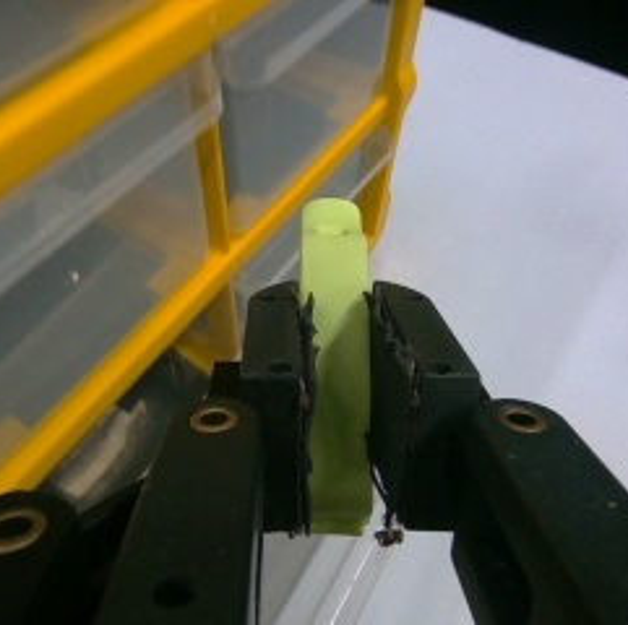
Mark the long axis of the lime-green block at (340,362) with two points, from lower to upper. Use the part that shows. (345,535) and (334,198)
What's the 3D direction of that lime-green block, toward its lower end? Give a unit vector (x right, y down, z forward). [0.02, 0.96, -0.29]
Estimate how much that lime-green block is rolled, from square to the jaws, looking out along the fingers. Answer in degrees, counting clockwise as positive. 0
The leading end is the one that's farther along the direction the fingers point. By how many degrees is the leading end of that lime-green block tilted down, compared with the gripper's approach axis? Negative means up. -56
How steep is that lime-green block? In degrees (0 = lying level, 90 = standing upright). 17°
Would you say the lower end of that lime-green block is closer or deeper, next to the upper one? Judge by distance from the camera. Closer
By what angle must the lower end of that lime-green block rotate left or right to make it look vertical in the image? Turn it 2° left
